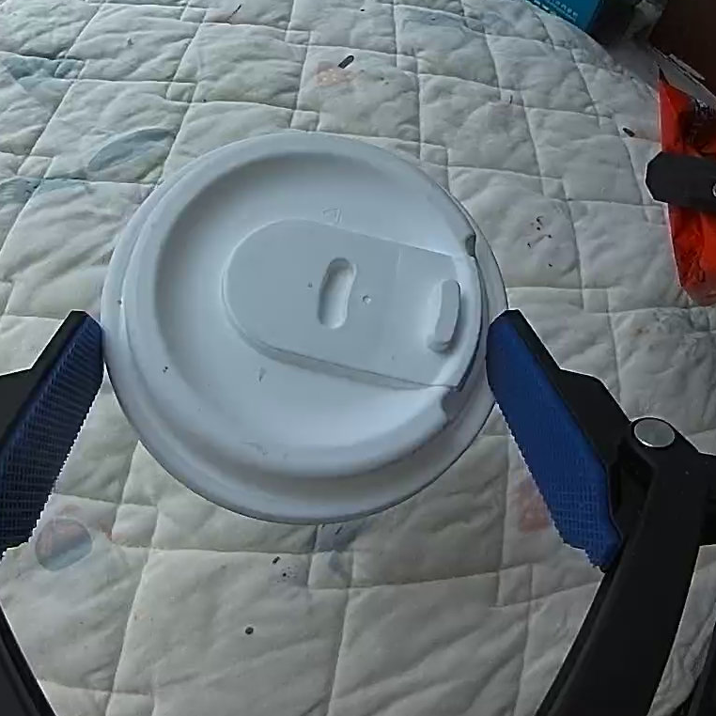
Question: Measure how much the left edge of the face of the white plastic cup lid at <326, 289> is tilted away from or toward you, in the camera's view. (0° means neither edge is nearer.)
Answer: toward by 7 degrees

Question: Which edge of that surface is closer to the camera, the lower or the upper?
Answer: lower

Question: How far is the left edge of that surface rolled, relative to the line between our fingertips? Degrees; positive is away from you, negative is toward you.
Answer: -2

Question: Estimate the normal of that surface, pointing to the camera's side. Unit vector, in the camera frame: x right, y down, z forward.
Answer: [0.16, -0.24, -0.96]

